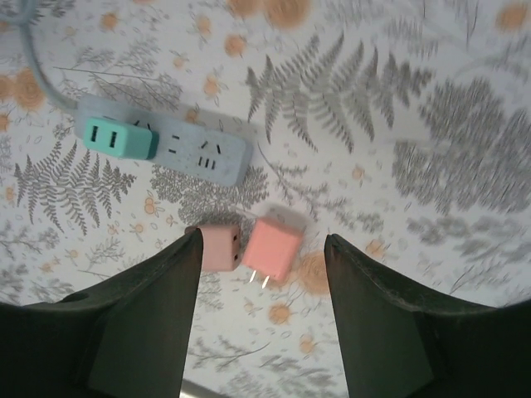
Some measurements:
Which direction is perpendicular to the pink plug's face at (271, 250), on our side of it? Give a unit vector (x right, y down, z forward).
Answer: x=-0.22, y=0.06, z=-0.97
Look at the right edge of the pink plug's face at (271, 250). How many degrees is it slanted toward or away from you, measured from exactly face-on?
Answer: 12 deg toward me
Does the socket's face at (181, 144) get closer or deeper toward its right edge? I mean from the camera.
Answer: closer
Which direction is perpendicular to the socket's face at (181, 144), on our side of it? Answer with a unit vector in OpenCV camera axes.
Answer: x=-0.24, y=0.07, z=-0.97
